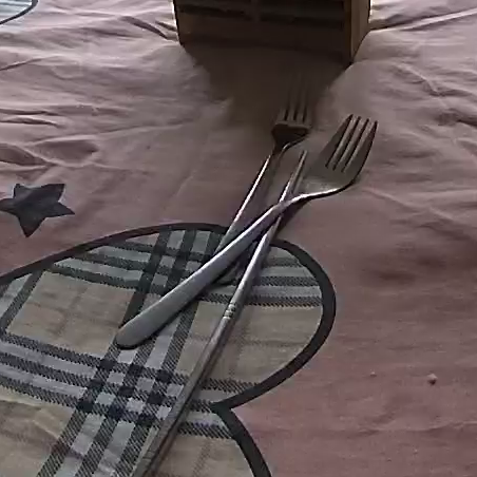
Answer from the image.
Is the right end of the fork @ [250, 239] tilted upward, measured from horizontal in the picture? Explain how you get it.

Ends: right [377, 123]; left [114, 341]
Result: Yes

